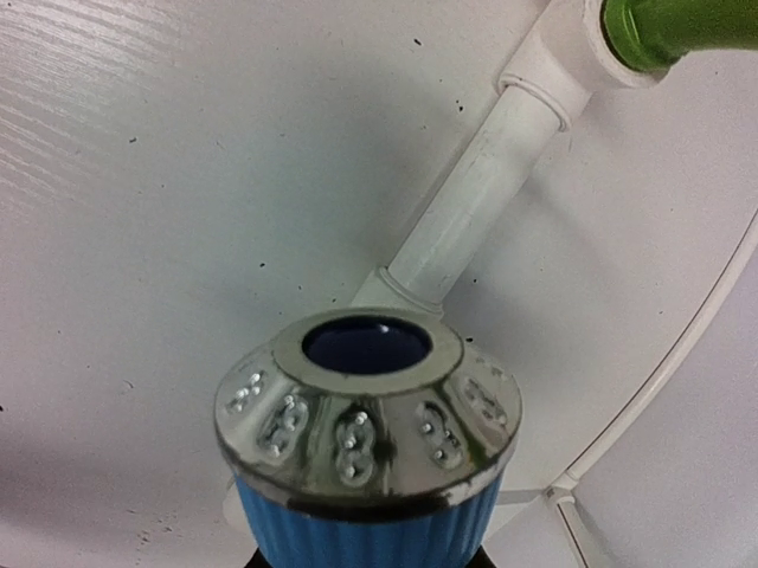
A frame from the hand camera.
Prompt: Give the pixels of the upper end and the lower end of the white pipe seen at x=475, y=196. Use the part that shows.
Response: x=539, y=100 and x=409, y=292

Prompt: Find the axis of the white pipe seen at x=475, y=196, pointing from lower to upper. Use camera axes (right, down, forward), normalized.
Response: x=0.53, y=-0.80, z=-0.29

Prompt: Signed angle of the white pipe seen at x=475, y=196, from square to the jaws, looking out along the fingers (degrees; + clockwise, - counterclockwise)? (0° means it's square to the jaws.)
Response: 32

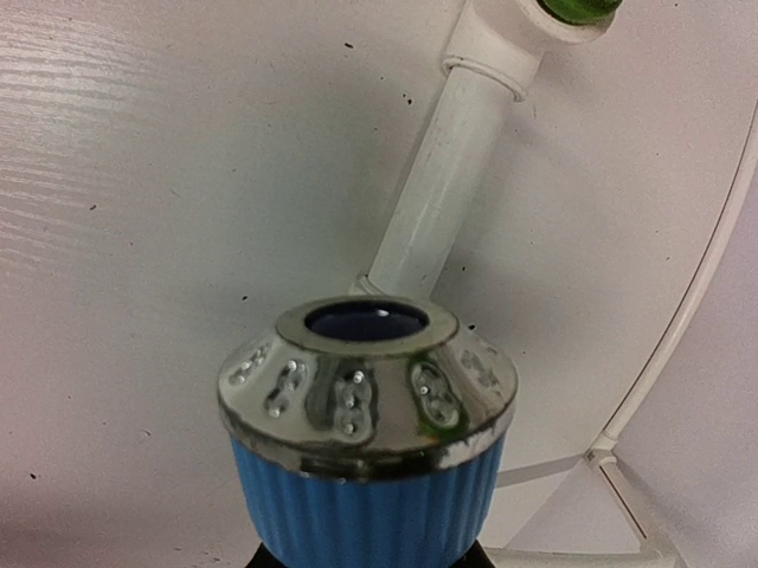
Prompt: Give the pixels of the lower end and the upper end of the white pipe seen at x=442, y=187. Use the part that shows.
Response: x=396, y=297 and x=486, y=76

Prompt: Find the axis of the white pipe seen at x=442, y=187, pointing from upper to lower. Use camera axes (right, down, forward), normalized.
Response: x=-0.35, y=0.88, z=0.33

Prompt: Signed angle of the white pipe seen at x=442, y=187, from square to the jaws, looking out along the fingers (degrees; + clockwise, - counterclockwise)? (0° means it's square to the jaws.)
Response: 21

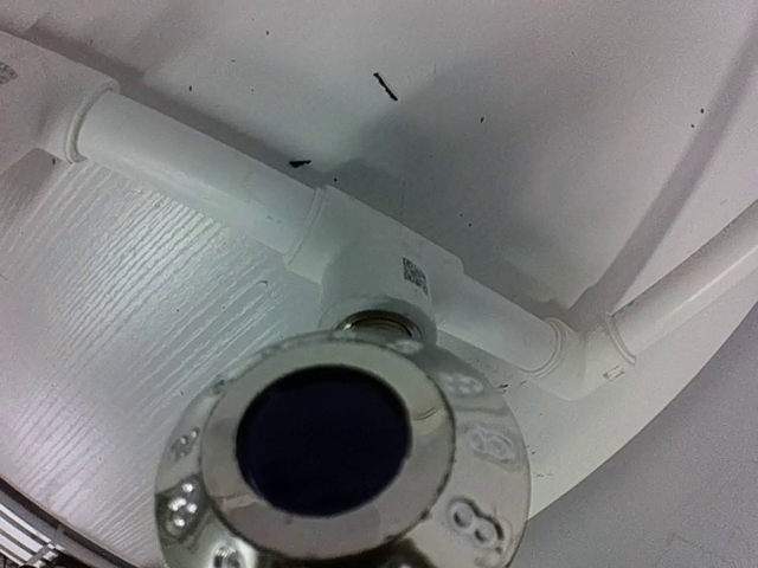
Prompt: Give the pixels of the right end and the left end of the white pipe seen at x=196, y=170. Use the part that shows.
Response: x=304, y=227 and x=86, y=114

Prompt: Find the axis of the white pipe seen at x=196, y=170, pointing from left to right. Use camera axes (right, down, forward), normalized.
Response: x=0.82, y=0.42, z=0.39

